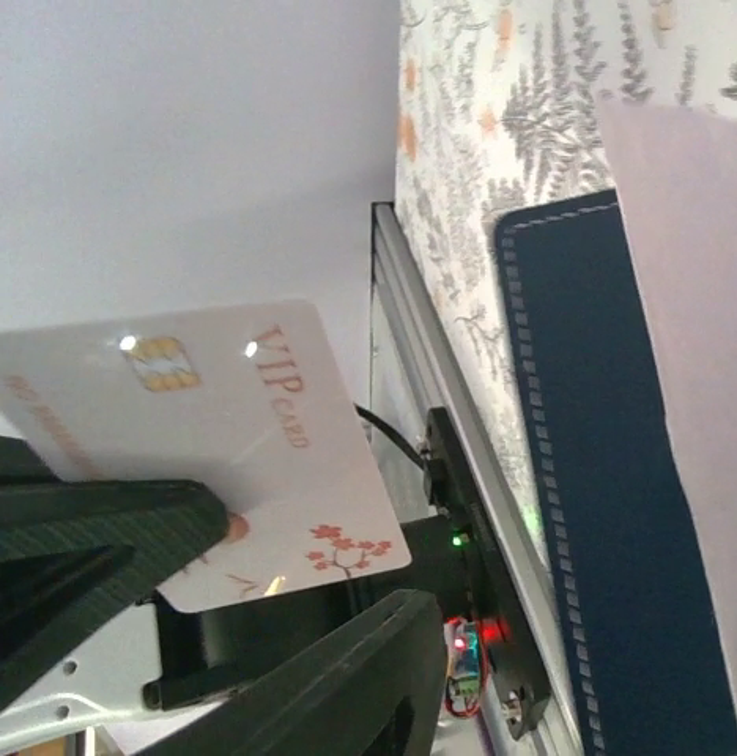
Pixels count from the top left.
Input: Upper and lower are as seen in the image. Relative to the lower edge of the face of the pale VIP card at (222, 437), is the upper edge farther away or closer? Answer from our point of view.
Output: closer
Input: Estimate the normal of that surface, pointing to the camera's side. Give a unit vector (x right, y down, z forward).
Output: [-0.02, 0.65, -0.76]
